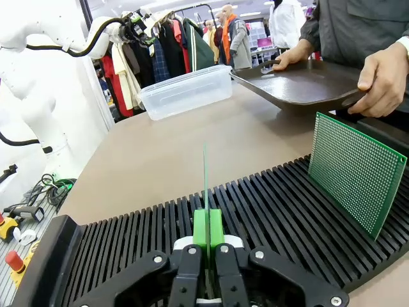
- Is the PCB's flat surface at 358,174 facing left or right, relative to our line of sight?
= Left.
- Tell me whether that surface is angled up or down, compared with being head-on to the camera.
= Down.
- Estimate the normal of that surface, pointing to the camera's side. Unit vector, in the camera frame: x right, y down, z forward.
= [-0.99, 0.10, -0.14]
